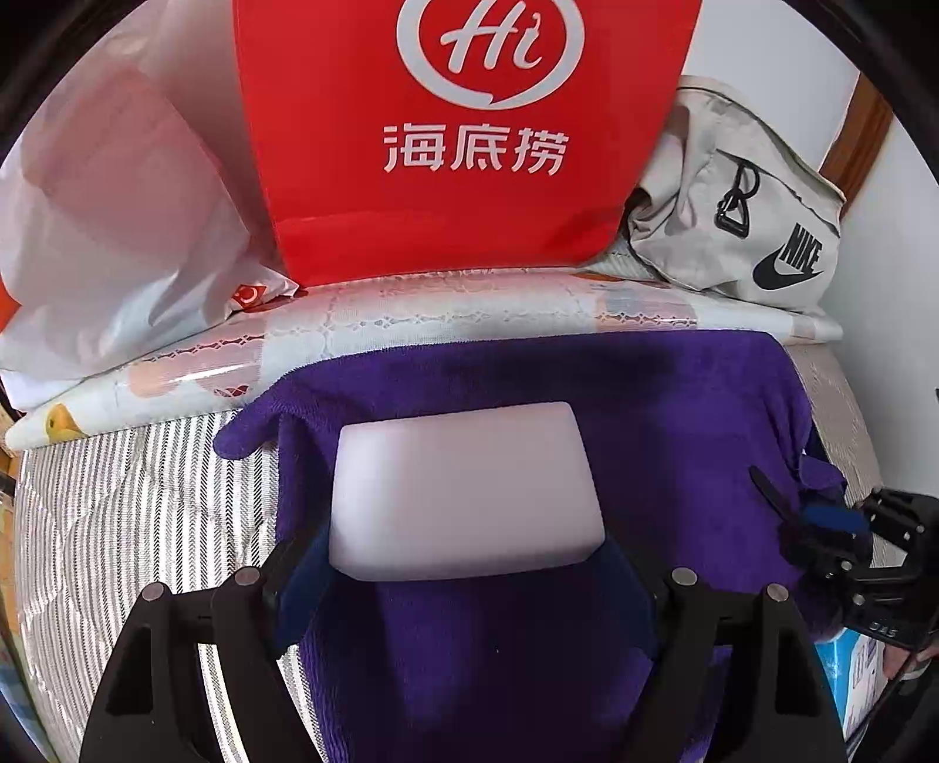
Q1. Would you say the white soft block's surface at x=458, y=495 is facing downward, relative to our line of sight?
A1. no

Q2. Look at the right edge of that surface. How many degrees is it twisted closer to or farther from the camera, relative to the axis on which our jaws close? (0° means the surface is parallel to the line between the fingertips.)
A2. closer to the camera by 6 deg

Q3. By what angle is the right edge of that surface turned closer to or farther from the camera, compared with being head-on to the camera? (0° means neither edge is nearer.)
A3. closer to the camera by 6 deg

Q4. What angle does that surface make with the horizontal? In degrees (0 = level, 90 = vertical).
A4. 13 deg

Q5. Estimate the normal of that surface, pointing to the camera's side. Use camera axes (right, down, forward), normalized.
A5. x=-0.07, y=-0.60, z=-0.80

